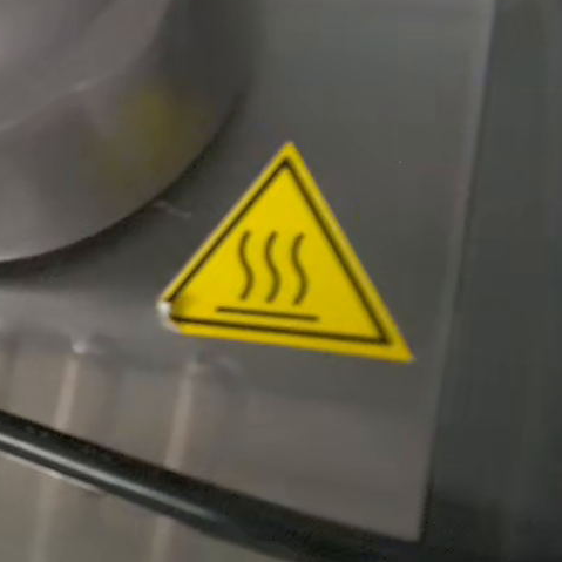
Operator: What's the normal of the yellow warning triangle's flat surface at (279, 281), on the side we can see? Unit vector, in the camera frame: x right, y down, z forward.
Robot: (0.07, -0.25, -0.97)
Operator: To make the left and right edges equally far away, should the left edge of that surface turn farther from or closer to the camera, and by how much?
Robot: Turn it 4 deg farther from the camera.
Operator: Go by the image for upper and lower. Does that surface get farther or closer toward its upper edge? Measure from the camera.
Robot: Farther.
